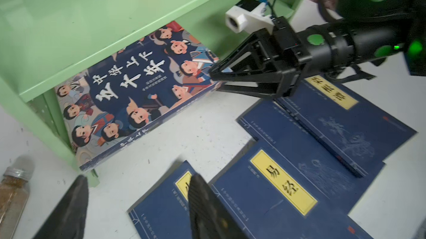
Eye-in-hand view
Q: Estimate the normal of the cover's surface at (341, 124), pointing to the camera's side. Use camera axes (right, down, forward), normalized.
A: (0.16, -0.45, -0.88)
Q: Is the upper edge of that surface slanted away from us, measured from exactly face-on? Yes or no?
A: Yes
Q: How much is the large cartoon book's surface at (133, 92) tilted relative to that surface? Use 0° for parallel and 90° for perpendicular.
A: 2 degrees
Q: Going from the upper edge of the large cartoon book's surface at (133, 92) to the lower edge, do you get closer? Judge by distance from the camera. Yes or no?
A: Yes
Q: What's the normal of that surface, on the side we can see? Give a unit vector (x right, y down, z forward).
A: (0.19, -0.45, -0.87)
